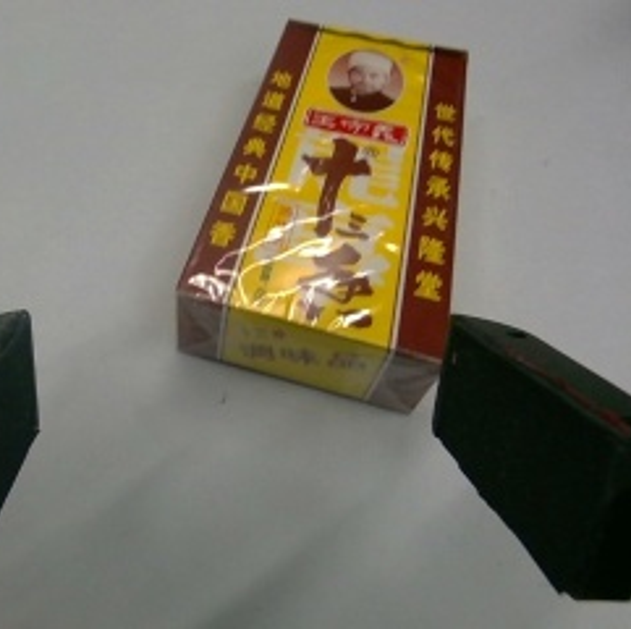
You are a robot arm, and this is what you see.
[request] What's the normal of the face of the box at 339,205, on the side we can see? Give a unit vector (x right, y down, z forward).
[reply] (0.20, -0.55, -0.81)
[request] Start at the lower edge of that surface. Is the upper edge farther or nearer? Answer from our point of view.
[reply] Farther
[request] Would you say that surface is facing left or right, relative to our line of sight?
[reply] Right
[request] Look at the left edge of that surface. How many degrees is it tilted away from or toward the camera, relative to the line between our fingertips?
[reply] Toward the camera by 1 degree
